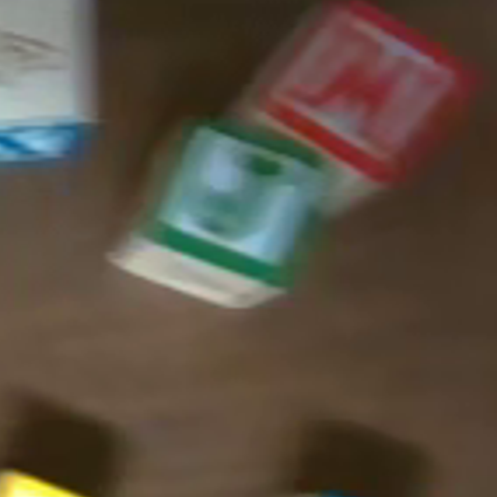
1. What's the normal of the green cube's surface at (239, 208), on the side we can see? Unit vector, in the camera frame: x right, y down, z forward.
x=0.28, y=-0.18, z=-0.94
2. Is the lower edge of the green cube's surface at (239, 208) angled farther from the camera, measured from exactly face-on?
no
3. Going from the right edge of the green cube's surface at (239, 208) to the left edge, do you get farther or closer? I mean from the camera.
closer
